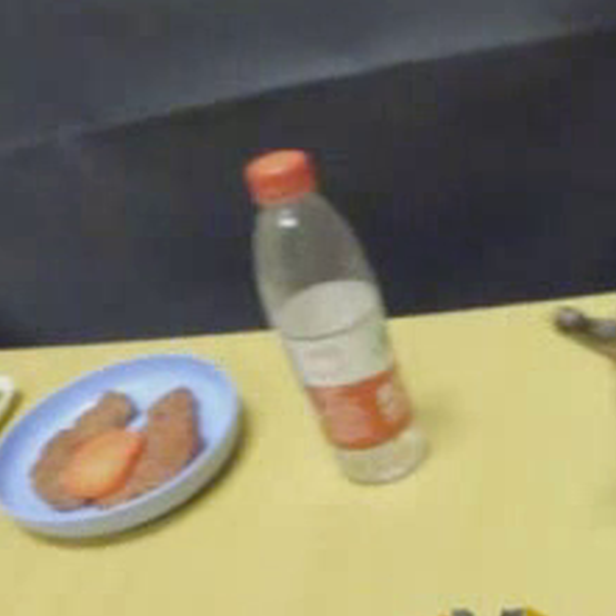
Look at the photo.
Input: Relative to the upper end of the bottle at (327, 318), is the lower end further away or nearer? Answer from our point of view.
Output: further away
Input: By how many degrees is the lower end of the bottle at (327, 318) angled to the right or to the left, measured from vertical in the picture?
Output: right by 21 deg
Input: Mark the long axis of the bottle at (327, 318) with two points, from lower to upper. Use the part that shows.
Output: (392, 480) and (268, 155)
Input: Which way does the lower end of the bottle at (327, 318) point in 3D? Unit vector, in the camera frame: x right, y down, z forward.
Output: (0.30, 0.89, 0.36)
